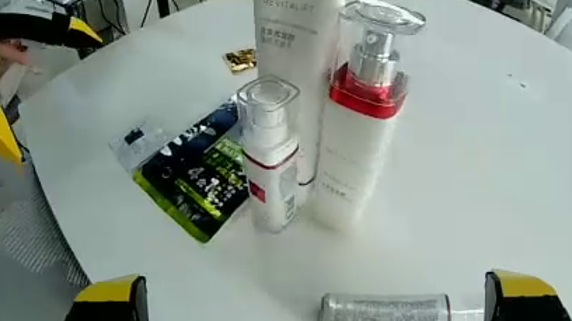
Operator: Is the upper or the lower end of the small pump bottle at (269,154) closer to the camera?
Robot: Upper.
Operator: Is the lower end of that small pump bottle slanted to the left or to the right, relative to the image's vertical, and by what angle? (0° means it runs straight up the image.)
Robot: 4° right.
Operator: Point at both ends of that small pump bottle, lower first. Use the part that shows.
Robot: (276,232) and (265,76)
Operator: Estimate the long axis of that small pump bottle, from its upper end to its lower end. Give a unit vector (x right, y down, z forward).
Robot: x=0.02, y=0.74, z=0.67
